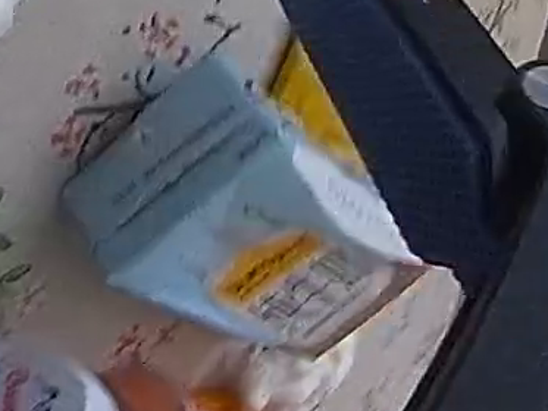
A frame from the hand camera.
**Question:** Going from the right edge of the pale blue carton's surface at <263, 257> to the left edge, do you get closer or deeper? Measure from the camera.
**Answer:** closer

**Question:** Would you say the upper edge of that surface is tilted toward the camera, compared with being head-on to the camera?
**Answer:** yes

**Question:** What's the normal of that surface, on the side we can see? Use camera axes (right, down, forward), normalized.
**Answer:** x=0.61, y=0.60, z=-0.52

